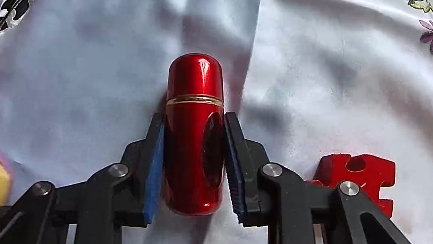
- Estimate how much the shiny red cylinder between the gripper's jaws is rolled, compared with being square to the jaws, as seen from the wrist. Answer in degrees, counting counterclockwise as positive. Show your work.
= Ends: upper [194, 53]; lower [194, 215]
Axis, lower to upper (right, down, forward): [-0.02, -0.99, 0.12]
Fingers: [-0.09, -0.50, 0.86]
Result: 0
